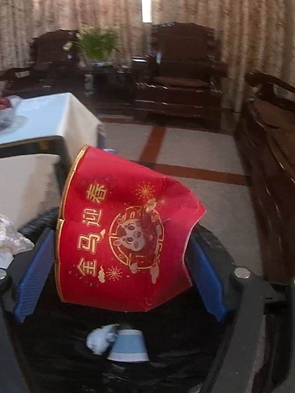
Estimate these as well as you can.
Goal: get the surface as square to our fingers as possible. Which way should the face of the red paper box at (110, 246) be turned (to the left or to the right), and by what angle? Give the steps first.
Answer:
Normal (right, down, forward): x=0.13, y=-0.13, z=-0.98
Fingers: x=-0.12, y=-0.36, z=0.93
Result: 0 deg
